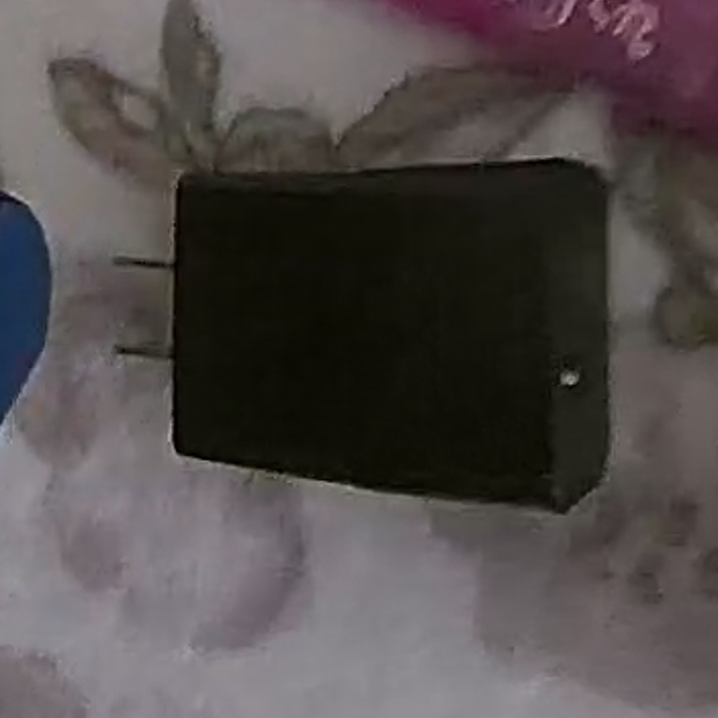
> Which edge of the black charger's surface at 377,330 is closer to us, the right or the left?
the right edge
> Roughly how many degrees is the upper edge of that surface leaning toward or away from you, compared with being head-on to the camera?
toward me by 2 degrees
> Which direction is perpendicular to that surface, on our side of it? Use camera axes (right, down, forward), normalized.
x=-0.40, y=0.06, z=-0.91
